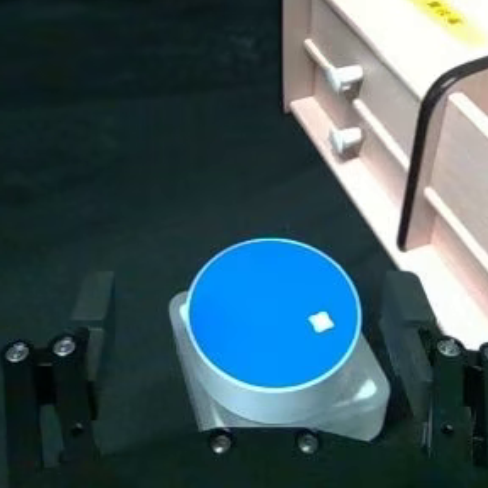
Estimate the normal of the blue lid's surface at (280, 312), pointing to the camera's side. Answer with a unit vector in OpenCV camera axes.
x=-0.05, y=-0.61, z=-0.79
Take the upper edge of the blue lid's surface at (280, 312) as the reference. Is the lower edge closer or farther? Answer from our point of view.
closer
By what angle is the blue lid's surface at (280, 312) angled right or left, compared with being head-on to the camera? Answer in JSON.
{"direction": "left", "degrees": 1}
